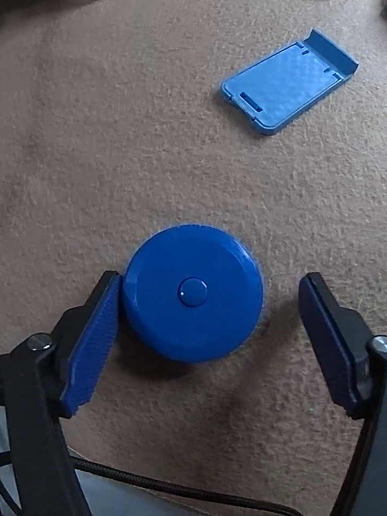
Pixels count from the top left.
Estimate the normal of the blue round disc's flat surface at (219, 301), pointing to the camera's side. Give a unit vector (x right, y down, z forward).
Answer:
(0.00, -0.15, -0.99)
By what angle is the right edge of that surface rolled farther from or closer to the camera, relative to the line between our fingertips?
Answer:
3 degrees farther
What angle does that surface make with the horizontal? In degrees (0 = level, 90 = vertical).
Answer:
2 degrees
